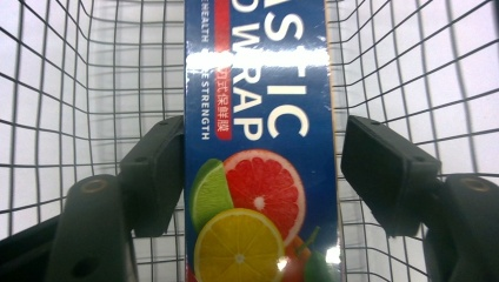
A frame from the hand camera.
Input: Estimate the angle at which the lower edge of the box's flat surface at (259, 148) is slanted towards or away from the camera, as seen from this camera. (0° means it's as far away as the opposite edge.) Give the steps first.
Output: Normal (right, down, forward): (0.04, -0.12, -0.99)
Result: towards the camera by 5°
